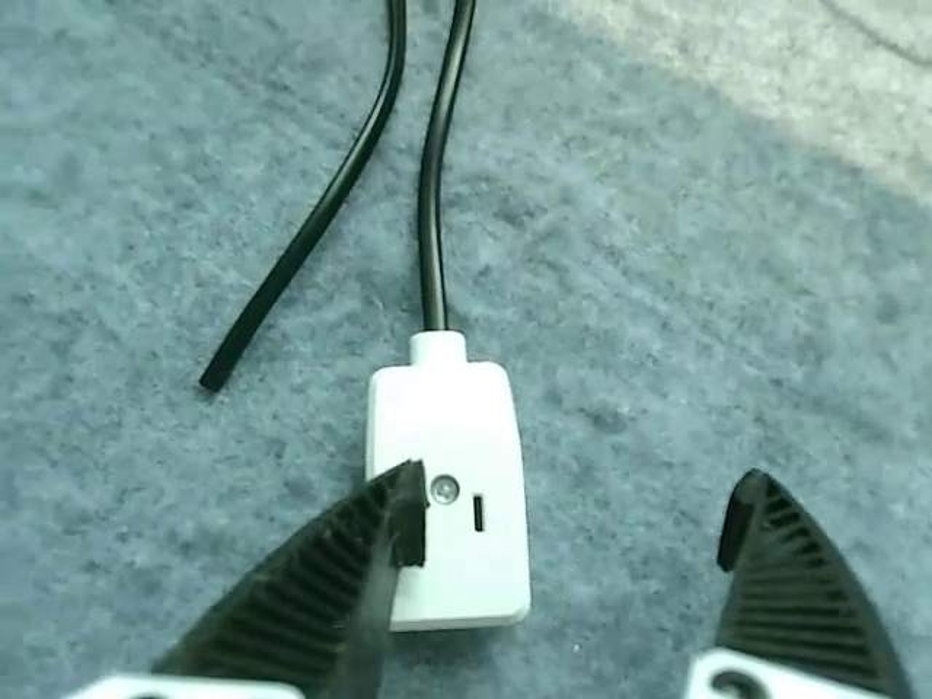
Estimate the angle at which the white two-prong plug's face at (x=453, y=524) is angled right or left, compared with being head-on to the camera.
0 deg
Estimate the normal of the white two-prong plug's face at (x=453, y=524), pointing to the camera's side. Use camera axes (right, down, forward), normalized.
[0.01, -0.28, -0.96]
